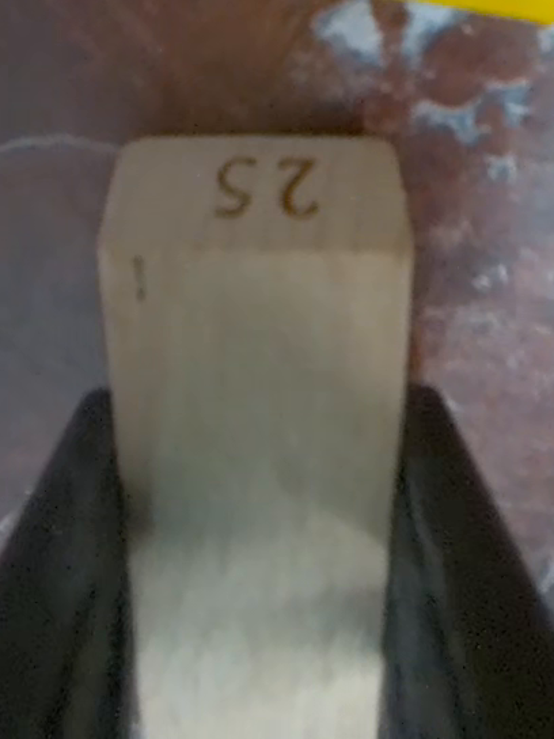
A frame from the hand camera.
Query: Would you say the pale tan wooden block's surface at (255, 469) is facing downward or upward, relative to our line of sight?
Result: downward
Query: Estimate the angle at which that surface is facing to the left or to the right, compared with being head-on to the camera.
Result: 4° to the left
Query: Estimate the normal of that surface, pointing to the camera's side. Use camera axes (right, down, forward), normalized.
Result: [-0.03, 0.71, -0.70]
